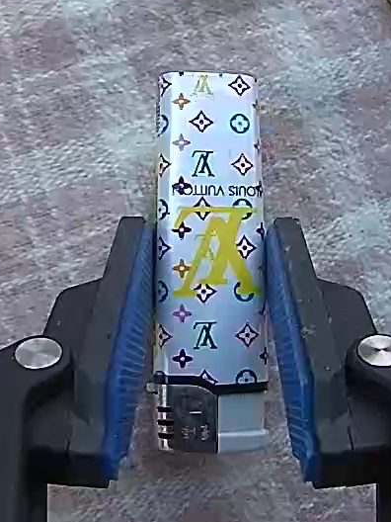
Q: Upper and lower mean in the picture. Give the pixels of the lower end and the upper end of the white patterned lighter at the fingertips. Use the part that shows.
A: <207, 452> and <212, 71>
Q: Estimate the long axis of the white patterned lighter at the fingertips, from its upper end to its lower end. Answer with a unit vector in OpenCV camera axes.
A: [-0.02, 0.98, -0.21]
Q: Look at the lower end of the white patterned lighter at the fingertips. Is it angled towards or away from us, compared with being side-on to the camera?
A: Towards us.
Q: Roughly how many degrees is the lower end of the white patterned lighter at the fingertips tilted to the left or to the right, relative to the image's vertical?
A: To the left by 1 degree.
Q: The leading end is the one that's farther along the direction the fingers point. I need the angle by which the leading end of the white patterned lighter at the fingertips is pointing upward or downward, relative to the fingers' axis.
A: Upward by 45 degrees.
